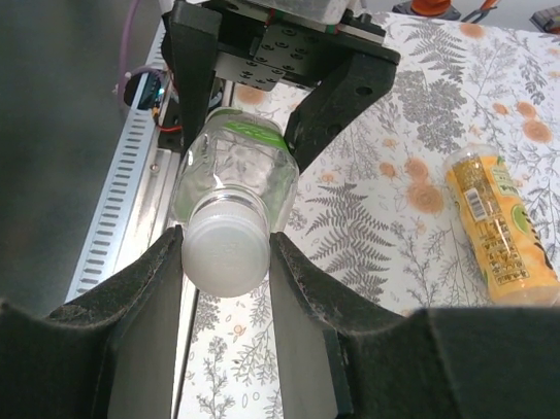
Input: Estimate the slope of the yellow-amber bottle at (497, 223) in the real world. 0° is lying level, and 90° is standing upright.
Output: 1 degree
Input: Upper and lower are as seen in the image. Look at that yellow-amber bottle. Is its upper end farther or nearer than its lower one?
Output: Farther
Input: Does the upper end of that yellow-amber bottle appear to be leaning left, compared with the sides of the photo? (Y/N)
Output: Y
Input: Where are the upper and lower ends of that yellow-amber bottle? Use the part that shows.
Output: (468, 146) and (529, 307)
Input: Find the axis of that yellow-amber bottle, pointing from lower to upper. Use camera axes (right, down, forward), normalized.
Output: (-0.08, -0.89, 0.44)
